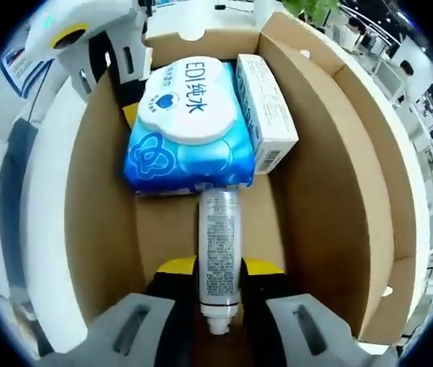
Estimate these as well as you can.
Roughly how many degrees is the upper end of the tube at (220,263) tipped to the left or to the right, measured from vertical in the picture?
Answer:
2 degrees to the right.
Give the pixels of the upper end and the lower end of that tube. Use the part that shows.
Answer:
(221,189) and (217,334)
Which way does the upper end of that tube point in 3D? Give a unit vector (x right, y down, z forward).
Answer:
x=0.02, y=-0.97, z=0.26
